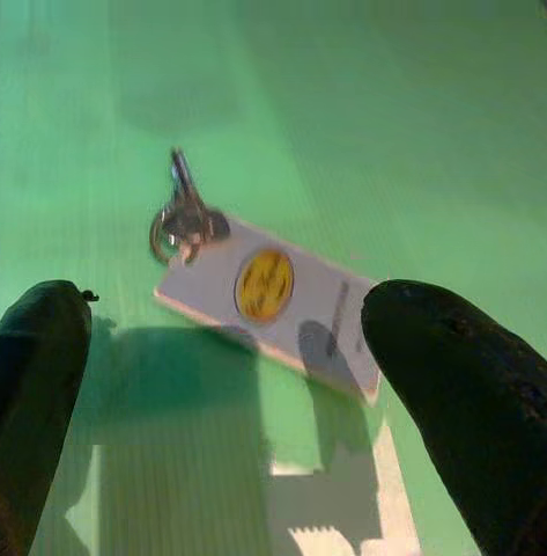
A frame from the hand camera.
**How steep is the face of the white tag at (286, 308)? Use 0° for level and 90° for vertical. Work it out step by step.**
Normal (right, down, forward): (0.31, -0.51, -0.80)
Up: (0.30, -0.52, -0.80)
Result: 1 degree

